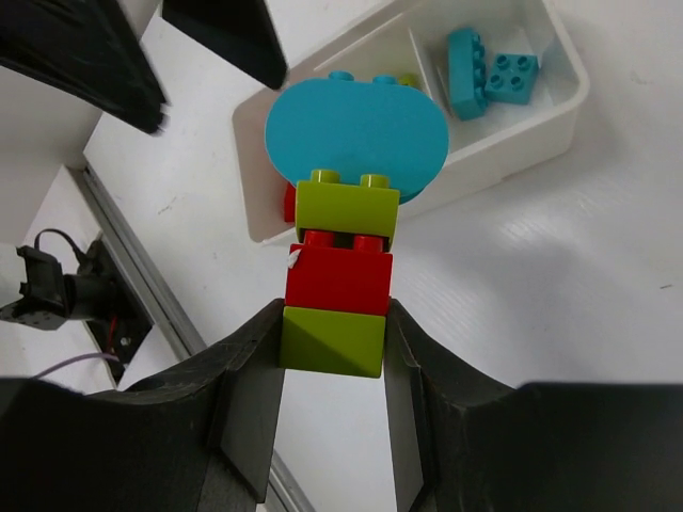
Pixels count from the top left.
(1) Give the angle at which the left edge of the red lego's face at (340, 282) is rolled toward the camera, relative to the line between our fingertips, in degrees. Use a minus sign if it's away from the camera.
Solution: -1
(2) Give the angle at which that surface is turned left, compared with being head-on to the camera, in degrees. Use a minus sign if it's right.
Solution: 3
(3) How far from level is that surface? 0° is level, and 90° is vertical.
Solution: 30 degrees
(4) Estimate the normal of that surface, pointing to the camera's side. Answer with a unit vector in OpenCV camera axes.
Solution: [-0.05, -0.01, -1.00]
